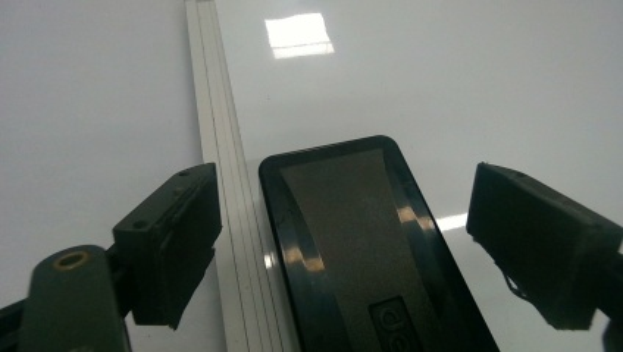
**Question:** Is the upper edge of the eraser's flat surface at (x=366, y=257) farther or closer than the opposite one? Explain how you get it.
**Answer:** Normal (right, down, forward): (0.06, -0.50, -0.87)
Result: Farther.

